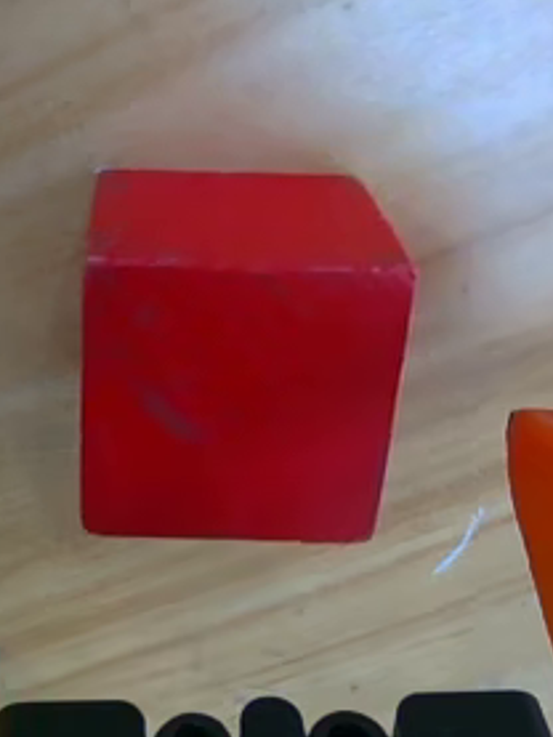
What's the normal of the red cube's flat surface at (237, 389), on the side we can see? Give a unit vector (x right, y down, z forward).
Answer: x=0.11, y=0.46, z=-0.88
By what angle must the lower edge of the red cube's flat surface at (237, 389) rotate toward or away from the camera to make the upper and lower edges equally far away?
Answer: turn it 28° toward the camera
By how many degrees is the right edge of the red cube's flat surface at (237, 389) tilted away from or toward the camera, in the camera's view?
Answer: 5° away
